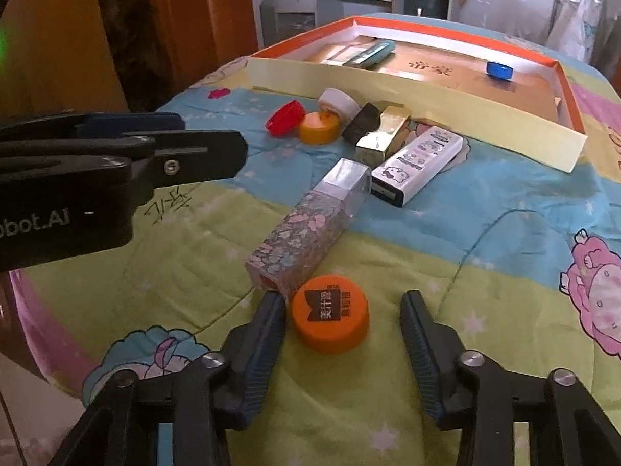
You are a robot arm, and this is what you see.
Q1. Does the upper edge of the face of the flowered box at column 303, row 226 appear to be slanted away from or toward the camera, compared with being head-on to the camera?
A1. Away from the camera

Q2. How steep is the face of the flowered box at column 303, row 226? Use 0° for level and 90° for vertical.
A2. 1 degree

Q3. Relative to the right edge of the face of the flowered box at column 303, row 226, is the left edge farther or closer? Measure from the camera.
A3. Farther

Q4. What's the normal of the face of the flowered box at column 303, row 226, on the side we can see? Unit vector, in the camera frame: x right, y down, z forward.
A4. (-0.09, -0.65, -0.75)

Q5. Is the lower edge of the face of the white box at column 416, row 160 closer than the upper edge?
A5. Yes

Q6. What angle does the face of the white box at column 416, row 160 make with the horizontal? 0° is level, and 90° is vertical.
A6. 1 degree

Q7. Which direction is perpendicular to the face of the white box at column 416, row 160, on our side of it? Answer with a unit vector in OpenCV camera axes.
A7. (-0.09, -0.66, -0.75)

